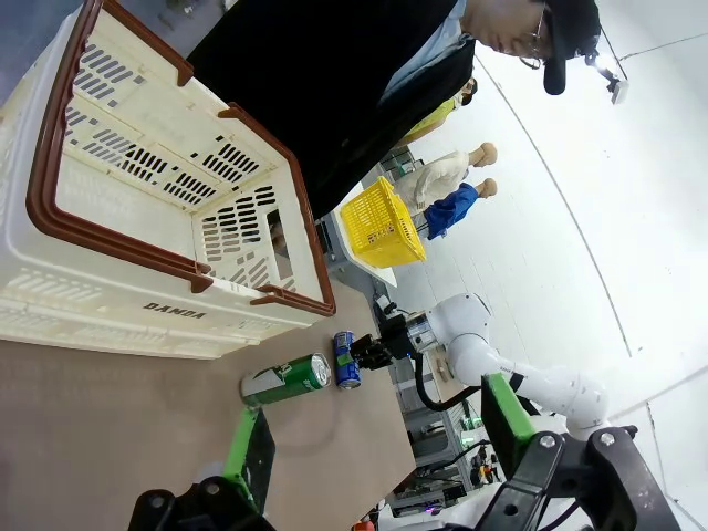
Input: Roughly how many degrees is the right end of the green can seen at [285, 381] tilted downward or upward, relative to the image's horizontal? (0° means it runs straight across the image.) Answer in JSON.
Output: {"direction": "up", "degrees": 16}
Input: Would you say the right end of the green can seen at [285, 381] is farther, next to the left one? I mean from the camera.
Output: Nope.
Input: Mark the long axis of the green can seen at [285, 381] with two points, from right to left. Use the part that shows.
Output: [330, 368] and [240, 394]
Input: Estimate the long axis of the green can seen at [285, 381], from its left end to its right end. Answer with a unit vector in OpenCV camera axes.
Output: [0.90, -0.36, -0.26]
